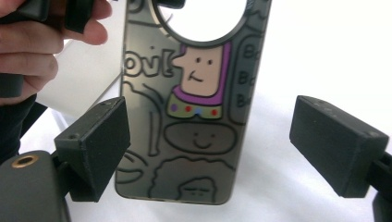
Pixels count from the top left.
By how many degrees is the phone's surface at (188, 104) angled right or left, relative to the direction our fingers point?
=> Right by 1°.
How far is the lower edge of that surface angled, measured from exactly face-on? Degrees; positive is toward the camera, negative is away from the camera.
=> -11
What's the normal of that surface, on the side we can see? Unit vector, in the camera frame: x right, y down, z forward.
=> x=0.02, y=0.22, z=-0.98
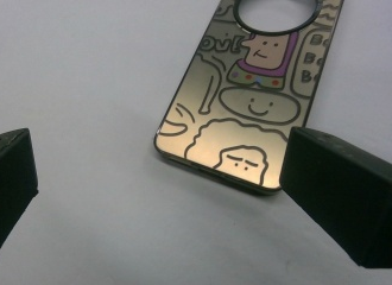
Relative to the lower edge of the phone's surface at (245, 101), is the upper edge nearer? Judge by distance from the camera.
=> Nope.
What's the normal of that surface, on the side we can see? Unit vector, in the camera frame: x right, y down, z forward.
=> x=-0.07, y=-0.40, z=-0.91
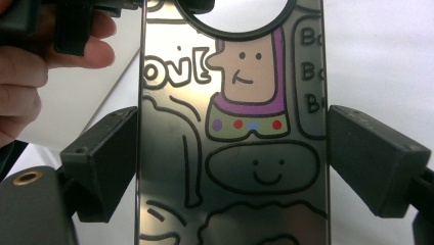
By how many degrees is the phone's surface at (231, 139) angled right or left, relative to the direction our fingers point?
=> Right by 1°.
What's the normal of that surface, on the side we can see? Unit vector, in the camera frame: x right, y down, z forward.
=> x=0.03, y=-0.13, z=-0.99
